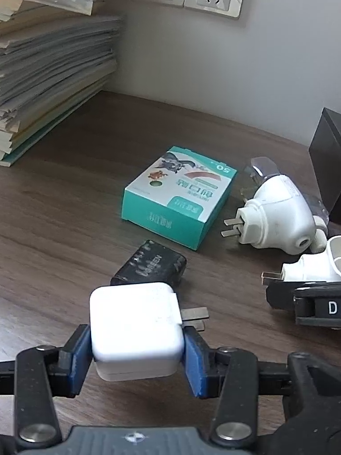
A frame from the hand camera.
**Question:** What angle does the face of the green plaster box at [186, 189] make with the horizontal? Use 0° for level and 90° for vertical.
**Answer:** 0 degrees.

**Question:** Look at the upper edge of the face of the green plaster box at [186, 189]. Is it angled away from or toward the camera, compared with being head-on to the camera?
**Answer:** Away from the camera.

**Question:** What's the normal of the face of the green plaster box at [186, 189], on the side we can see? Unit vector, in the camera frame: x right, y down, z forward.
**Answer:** x=0.18, y=-0.74, z=-0.65

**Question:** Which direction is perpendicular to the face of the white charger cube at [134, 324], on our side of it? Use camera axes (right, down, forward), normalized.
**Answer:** x=0.05, y=-0.76, z=-0.65

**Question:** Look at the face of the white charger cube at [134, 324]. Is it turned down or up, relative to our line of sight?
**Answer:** Up.

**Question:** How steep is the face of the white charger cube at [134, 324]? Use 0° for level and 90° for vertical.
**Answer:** 7 degrees.

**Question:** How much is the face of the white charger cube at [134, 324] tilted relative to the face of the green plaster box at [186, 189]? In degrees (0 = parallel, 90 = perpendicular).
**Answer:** 7 degrees.

